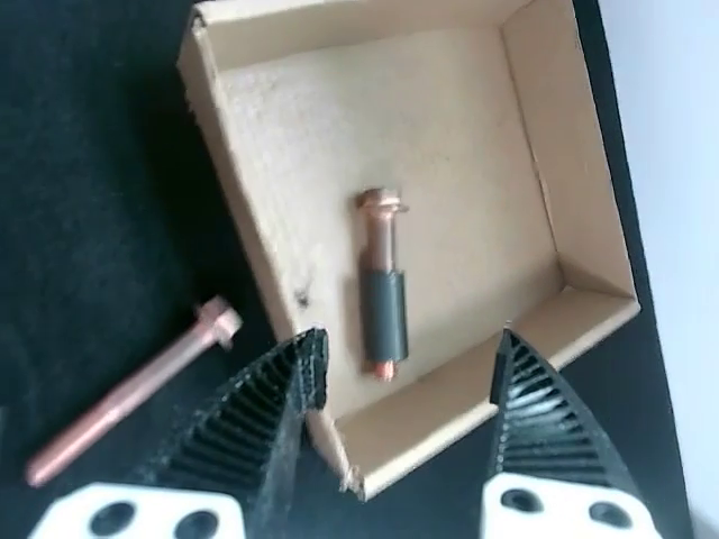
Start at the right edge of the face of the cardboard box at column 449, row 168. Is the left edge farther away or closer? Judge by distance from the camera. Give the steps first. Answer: Normal (right, down, forward): (0.52, 0.00, -0.85)
Result: Closer.
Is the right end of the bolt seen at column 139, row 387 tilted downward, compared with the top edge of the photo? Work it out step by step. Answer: Ends: right column 234, row 310; left column 25, row 480
Result: Nope.
